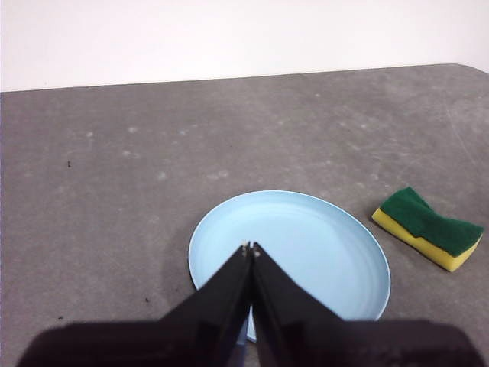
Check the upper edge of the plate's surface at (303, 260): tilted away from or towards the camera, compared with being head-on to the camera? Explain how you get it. Normal (right, down, forward): [0.06, -0.80, -0.60]
Result: away from the camera
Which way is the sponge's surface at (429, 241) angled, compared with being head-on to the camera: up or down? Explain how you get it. Normal (right, down, forward): [-0.77, 0.18, -0.61]
Result: down
